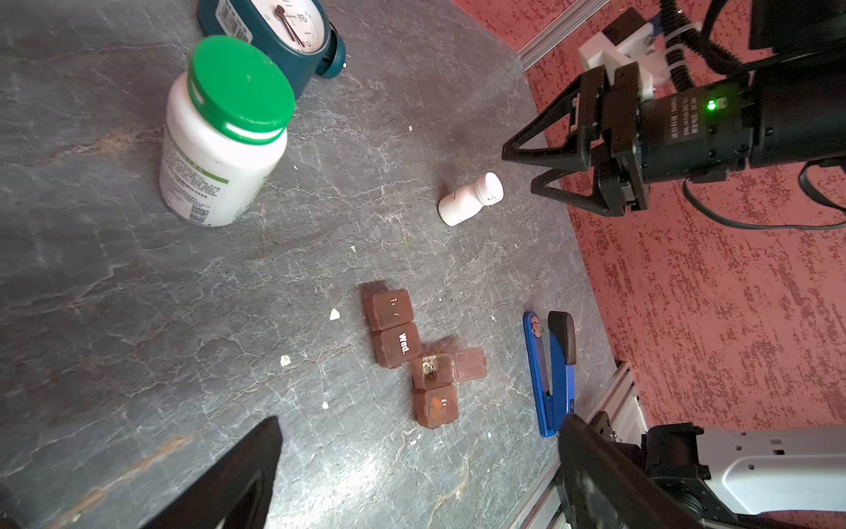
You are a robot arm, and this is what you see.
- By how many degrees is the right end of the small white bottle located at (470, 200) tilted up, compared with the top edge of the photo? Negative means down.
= 31
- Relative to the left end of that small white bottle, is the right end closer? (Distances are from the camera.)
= yes
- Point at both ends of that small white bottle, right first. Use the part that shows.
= (500, 182) and (441, 217)
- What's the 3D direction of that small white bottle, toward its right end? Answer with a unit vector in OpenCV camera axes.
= x=0.68, y=-0.31, z=-0.67
